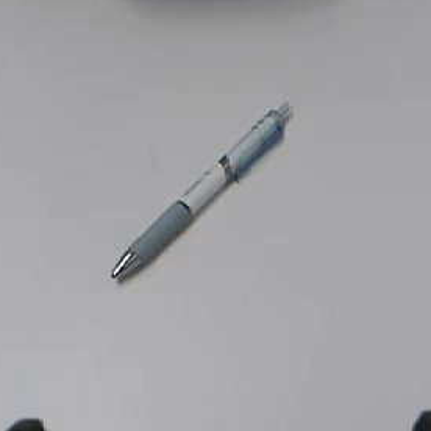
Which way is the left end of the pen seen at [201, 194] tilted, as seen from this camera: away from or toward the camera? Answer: Toward
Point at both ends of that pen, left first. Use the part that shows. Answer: [112, 277] and [293, 109]
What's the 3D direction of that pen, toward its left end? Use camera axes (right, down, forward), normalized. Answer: x=-0.65, y=0.62, z=-0.44
